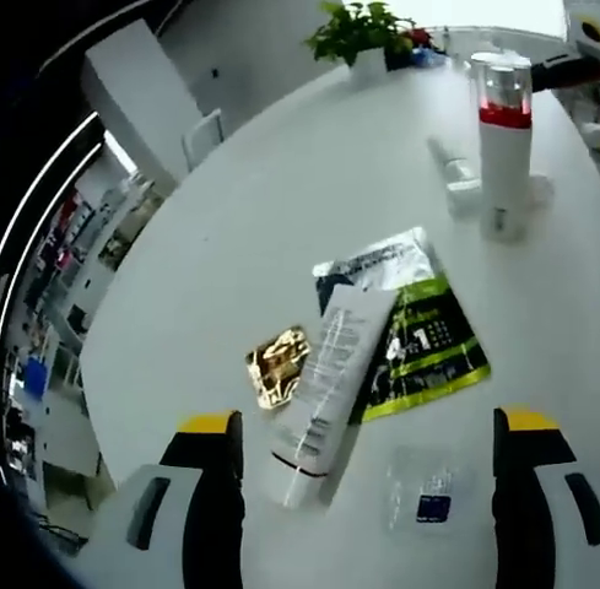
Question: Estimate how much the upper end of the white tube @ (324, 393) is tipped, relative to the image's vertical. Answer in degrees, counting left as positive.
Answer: -22

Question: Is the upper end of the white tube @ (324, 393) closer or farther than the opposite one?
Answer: farther

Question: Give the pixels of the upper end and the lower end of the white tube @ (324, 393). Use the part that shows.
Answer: (370, 281) and (280, 503)

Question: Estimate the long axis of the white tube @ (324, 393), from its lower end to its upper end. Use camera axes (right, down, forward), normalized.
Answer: (0.44, -0.80, 0.41)

